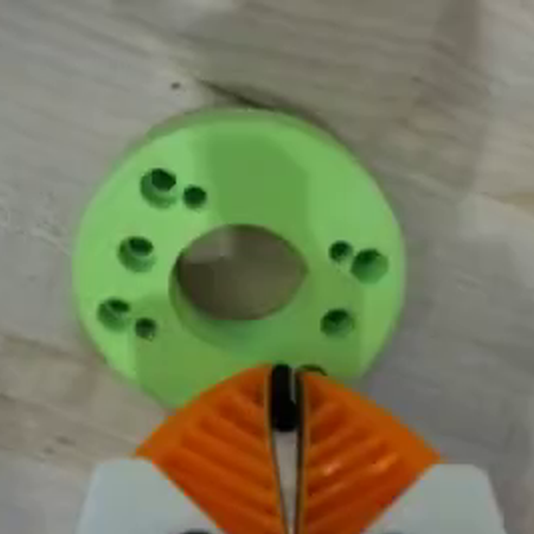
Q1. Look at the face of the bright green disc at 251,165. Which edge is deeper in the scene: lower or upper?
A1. lower

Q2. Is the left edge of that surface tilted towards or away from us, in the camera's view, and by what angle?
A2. 1 degree towards

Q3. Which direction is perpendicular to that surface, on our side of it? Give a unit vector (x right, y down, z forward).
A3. [0.03, 0.40, -0.91]

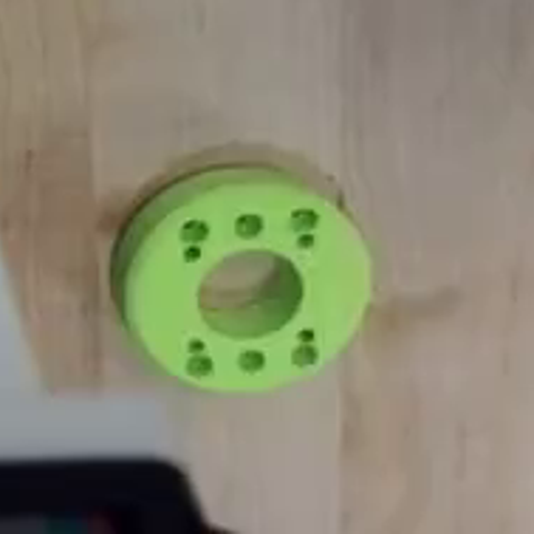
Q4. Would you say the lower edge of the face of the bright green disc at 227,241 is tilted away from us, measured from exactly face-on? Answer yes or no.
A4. yes

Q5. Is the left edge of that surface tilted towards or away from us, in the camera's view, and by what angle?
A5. 26 degrees towards

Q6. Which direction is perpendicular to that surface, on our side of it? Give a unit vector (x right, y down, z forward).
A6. [0.41, 0.45, -0.79]

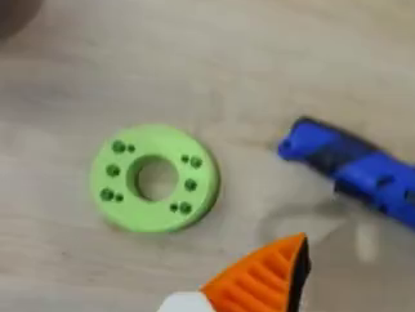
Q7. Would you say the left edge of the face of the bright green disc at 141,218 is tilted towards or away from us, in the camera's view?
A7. away

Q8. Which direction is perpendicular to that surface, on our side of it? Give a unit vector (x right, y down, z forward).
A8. [-0.22, -0.15, -0.96]

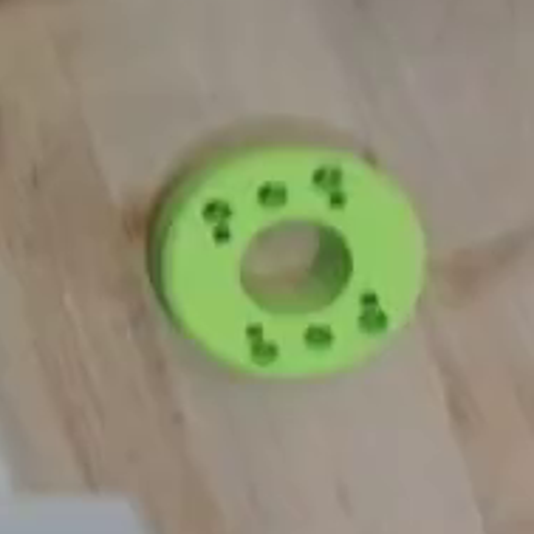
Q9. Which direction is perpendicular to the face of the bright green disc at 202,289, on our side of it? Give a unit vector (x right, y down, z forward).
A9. [0.40, 0.28, -0.87]

